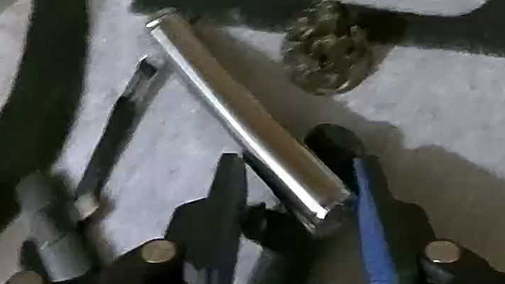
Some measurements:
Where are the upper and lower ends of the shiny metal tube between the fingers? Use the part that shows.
(x=155, y=15) and (x=341, y=221)
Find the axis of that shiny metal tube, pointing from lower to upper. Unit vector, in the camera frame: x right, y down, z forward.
(-0.56, -0.63, 0.53)
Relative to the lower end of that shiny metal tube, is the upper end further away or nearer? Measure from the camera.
Further away.
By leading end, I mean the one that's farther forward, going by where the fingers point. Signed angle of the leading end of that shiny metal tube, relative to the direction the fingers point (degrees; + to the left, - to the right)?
41
